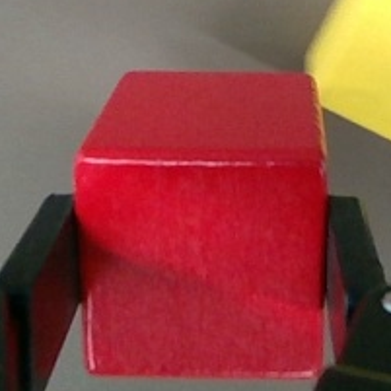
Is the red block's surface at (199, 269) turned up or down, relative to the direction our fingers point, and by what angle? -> 6 deg down
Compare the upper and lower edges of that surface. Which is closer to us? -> upper
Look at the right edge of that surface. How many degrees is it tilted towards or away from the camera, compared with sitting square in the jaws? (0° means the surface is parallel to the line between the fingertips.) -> 0 deg
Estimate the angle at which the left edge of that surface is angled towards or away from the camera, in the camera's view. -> 4 deg away
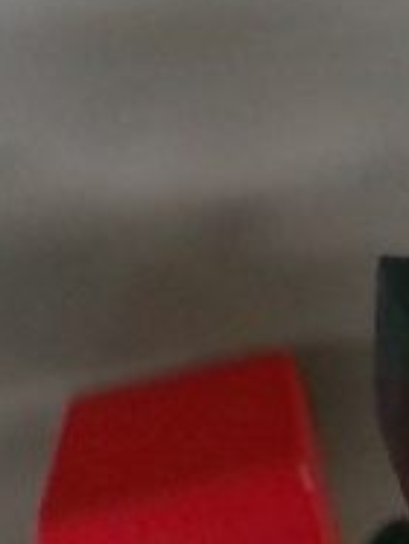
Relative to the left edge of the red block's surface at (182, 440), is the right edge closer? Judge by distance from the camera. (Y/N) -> Y
